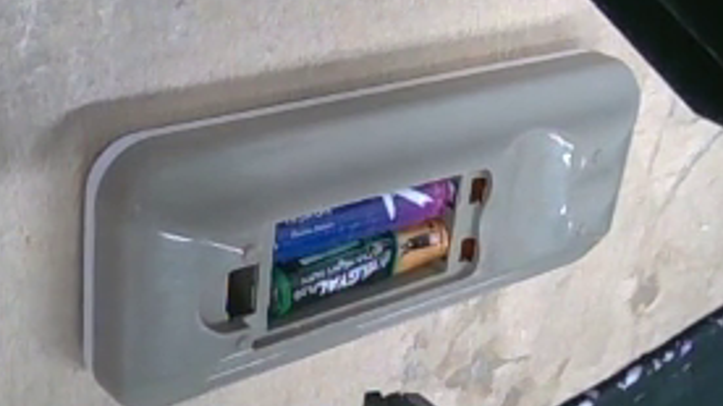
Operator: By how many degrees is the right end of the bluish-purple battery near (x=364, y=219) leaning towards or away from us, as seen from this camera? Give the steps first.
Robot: Ends: right (x=457, y=193); left (x=272, y=243)
Axis, left to right (right, down, forward): (0.74, -0.19, 0.65)
Result: 40 degrees away
